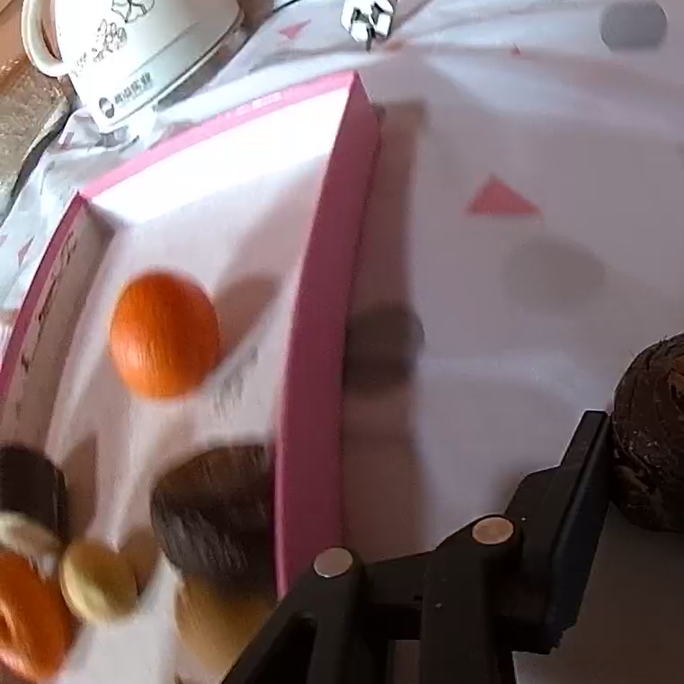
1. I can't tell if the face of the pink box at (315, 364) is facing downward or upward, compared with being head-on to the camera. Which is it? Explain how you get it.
Normal (right, down, forward): x=0.90, y=-0.18, z=-0.39
Result: upward
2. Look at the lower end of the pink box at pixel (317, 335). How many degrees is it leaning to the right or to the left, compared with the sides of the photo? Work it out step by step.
Ends: lower (314, 595); upper (377, 81)
Result: to the left by 7°
